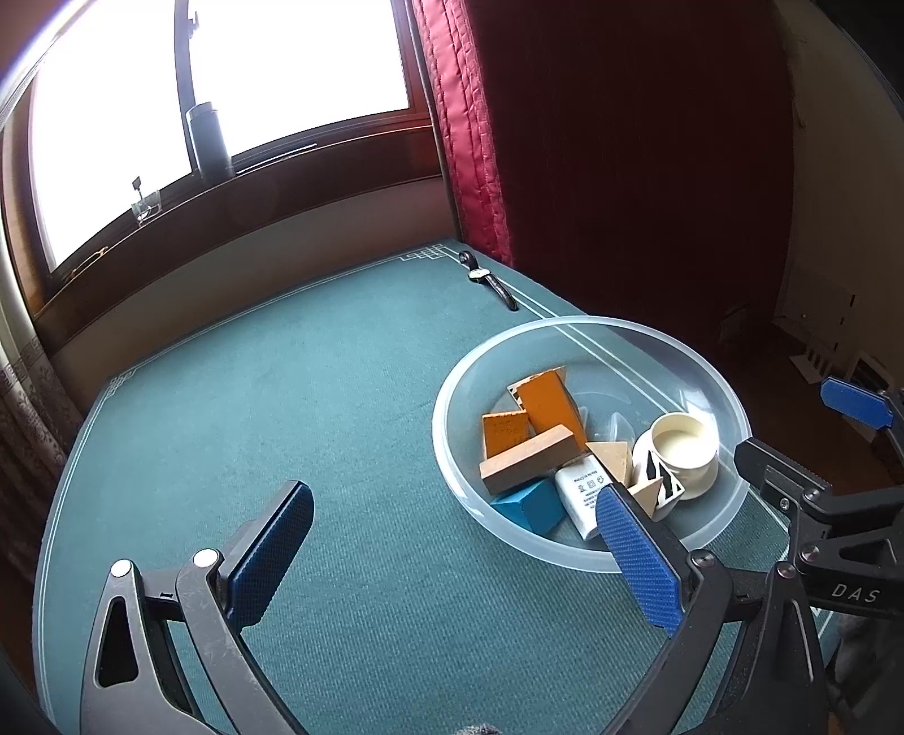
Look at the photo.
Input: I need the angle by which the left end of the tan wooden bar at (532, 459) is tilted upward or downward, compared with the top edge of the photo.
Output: 26° downward.
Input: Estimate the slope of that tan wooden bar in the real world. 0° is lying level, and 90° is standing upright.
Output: 16°.
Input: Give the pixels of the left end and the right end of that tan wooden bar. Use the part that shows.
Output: (483, 482) and (580, 434)
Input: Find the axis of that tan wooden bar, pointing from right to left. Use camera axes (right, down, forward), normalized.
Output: [-0.89, 0.45, 0.07]
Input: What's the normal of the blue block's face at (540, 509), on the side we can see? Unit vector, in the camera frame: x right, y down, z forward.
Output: [0.48, -0.38, -0.79]
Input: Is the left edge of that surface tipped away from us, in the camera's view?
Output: No.
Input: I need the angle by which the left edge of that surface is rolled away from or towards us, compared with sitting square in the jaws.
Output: 28° towards us.
